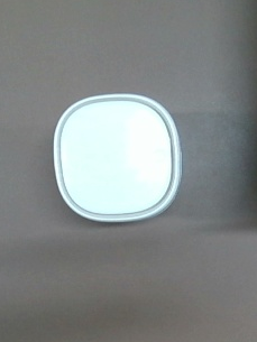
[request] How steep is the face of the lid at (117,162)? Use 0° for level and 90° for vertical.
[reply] 4°.
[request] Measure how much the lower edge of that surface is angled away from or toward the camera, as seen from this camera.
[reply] Toward the camera by 4°.
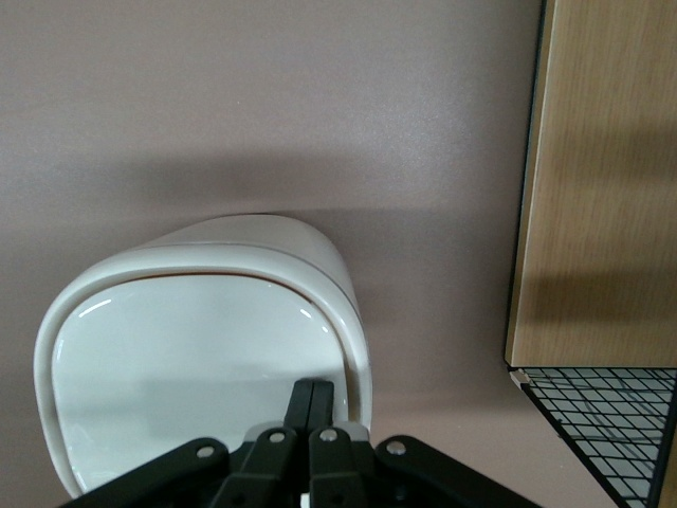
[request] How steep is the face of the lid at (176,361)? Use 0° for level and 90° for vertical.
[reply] 3°.
